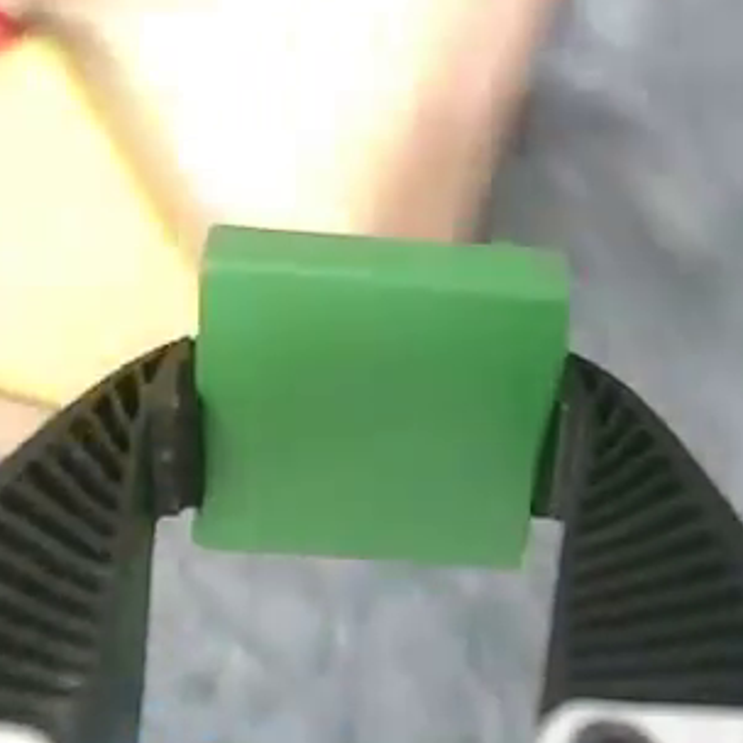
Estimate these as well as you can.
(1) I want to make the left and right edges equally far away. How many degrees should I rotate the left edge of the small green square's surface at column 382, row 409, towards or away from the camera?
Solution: turn it away from the camera by 1°
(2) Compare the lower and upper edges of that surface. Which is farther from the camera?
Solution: the lower edge
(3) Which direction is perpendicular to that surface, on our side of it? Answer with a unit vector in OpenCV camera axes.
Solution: (0.01, 0.49, -0.87)
